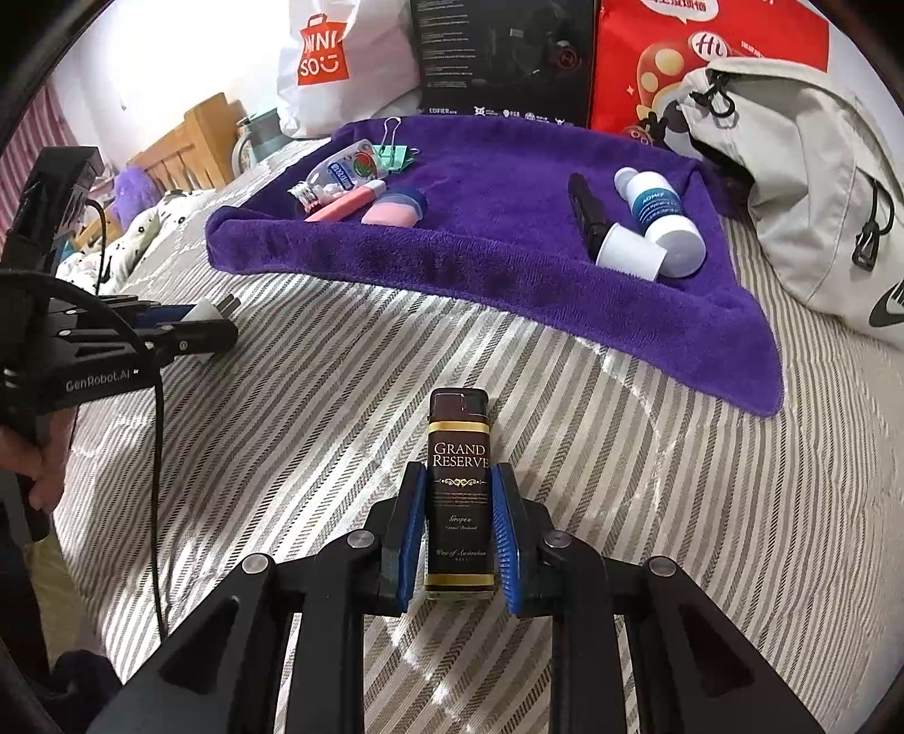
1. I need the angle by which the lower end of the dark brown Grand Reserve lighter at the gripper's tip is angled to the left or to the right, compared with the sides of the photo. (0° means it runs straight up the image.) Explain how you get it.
Ends: lower (461, 598); upper (454, 388)
Result: Right by 2°
